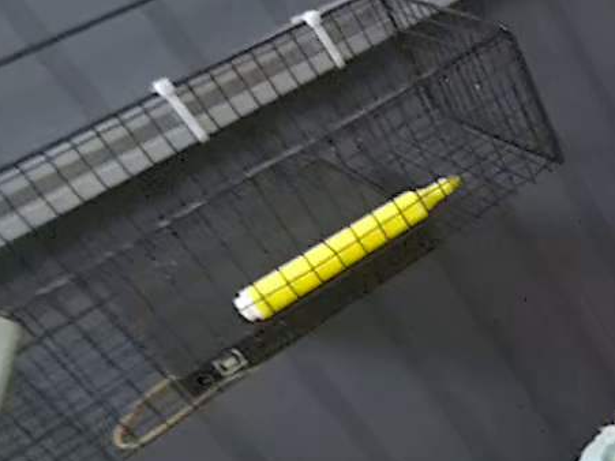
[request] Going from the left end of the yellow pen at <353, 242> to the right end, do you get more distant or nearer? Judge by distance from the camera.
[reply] more distant
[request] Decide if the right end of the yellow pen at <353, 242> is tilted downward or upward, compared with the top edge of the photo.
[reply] up
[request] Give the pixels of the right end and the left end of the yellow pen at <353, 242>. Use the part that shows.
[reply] <457, 178> and <239, 313>
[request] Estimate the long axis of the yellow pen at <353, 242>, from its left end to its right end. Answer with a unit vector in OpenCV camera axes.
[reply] (0.82, -0.55, 0.17)
